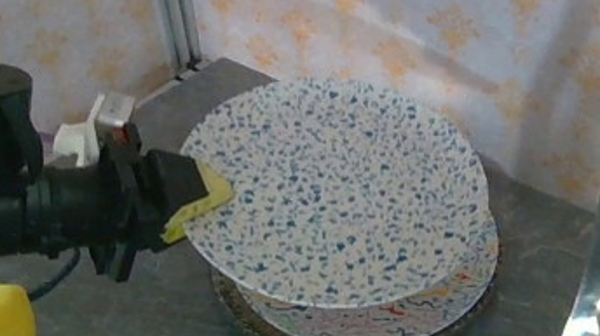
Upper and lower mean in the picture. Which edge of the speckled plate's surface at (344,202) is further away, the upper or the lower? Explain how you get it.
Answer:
Normal (right, down, forward): [-0.03, -0.71, -0.71]
Result: The upper edge
